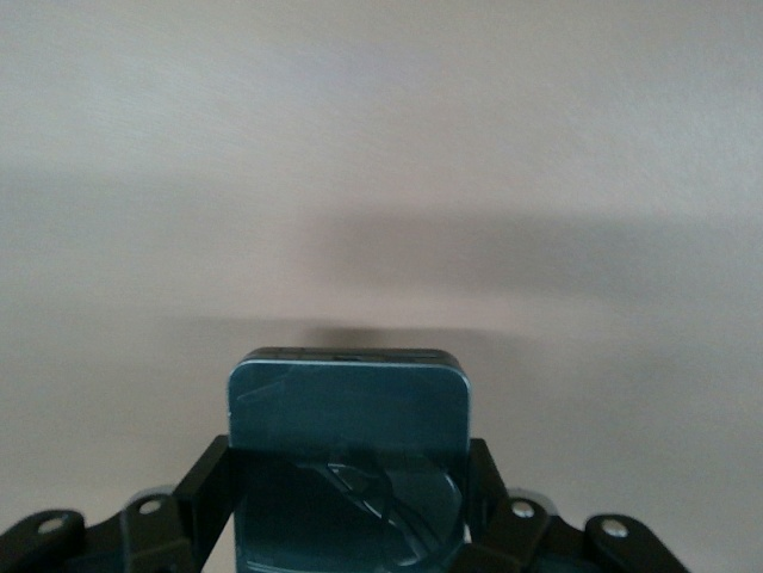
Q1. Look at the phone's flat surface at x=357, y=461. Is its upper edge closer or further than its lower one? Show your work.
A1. Normal (right, down, forward): x=-0.04, y=0.09, z=-1.00
Result: Closer.

